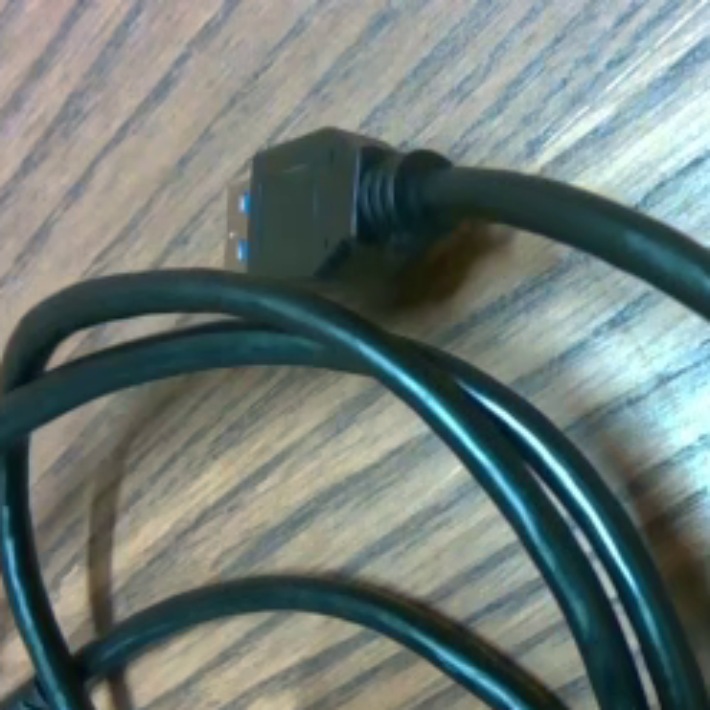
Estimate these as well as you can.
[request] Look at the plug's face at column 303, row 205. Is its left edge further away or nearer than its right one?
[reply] Further away.
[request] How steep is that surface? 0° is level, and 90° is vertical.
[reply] 10°.
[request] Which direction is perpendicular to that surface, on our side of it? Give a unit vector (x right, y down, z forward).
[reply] (-0.68, -0.06, -0.73)
